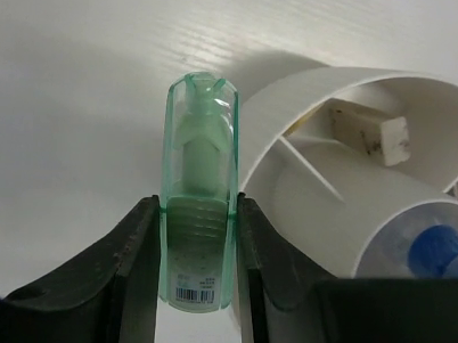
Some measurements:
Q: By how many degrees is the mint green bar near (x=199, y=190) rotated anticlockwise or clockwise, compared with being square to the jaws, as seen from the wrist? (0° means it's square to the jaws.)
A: 6 degrees clockwise
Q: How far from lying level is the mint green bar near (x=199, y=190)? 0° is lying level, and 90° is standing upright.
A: 6 degrees
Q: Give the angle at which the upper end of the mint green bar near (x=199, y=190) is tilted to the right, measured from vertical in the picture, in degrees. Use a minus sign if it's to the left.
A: 4
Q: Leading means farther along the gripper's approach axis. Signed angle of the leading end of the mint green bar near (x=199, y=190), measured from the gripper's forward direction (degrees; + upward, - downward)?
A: 59
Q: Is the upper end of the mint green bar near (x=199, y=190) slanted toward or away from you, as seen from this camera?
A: toward me
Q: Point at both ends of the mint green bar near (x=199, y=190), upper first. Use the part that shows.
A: (x=208, y=72) and (x=190, y=312)
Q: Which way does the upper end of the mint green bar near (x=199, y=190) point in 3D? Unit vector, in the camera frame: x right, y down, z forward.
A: (0.09, -0.93, -0.36)
